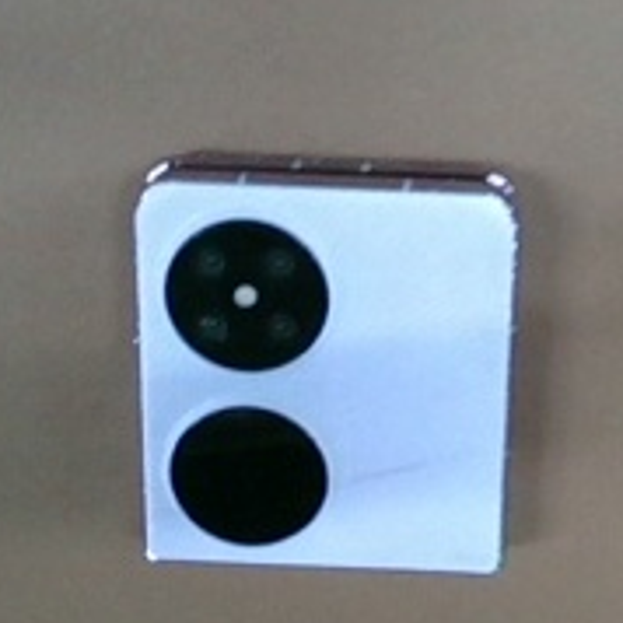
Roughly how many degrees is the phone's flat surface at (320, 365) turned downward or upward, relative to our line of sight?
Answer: 27 degrees down
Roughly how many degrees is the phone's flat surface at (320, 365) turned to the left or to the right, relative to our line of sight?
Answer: 4 degrees left
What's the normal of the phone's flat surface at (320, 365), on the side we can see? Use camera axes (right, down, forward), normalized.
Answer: (-0.08, 0.42, -0.90)
